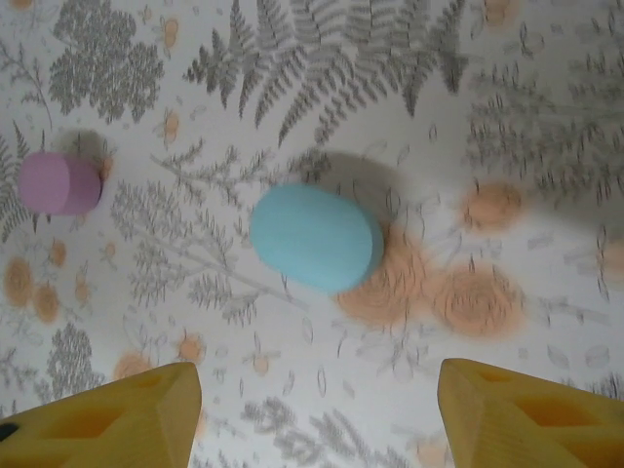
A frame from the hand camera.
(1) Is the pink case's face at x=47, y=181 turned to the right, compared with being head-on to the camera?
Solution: no
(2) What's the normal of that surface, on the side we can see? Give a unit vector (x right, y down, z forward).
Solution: (-0.43, -0.01, -0.90)
